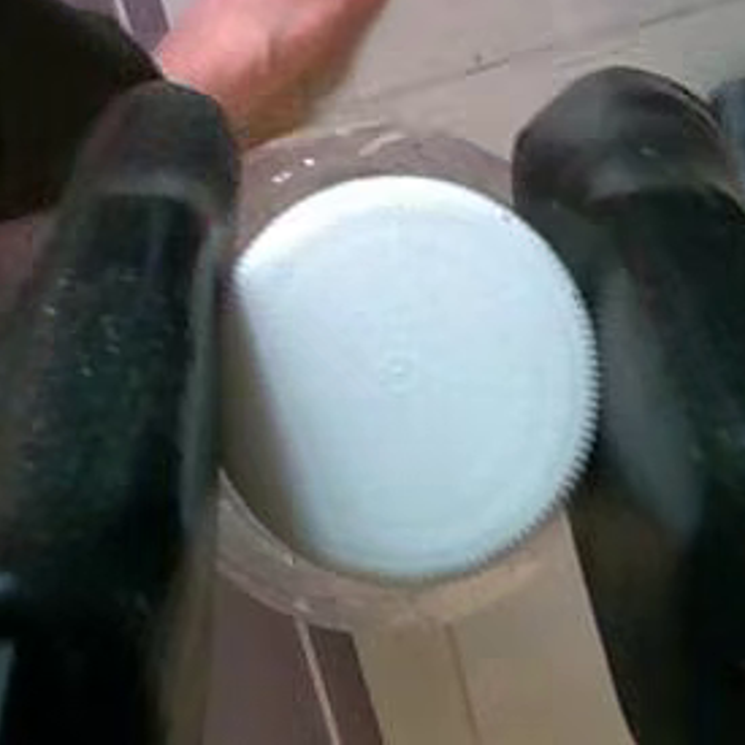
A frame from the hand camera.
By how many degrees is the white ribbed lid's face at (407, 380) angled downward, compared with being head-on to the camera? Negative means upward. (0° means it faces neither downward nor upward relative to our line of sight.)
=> 6
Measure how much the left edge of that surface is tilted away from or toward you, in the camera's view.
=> away by 1 degree
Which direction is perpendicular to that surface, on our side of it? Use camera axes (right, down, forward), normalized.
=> (-0.05, 0.09, -0.99)
